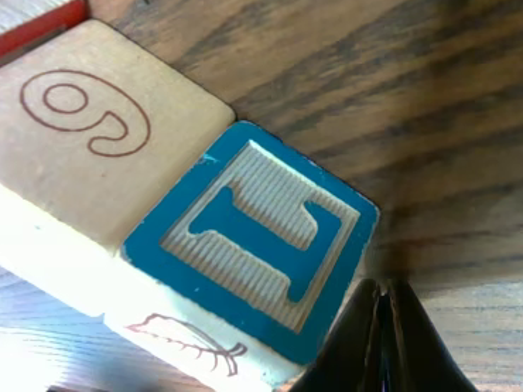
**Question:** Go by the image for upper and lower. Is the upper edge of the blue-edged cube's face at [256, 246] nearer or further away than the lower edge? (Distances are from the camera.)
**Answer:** Further away.

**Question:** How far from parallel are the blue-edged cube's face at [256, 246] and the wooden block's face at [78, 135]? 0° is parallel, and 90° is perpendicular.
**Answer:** 0°.

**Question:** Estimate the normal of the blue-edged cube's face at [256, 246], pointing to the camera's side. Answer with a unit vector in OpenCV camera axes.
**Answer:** x=0.29, y=-0.47, z=-0.83

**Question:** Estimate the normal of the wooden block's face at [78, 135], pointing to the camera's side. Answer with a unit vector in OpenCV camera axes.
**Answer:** x=0.29, y=-0.48, z=-0.83

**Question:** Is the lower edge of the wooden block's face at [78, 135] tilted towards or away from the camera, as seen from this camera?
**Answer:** Towards.

